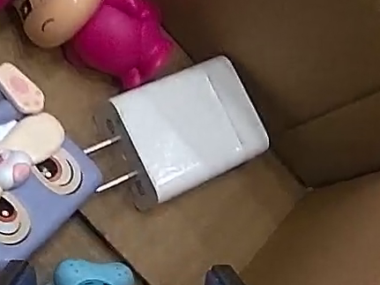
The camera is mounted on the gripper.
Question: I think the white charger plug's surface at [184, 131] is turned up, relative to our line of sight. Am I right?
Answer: yes

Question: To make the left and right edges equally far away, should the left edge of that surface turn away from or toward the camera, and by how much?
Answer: turn it away from the camera by 24°

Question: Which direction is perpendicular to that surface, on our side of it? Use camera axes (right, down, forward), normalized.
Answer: (0.40, -0.21, -0.89)

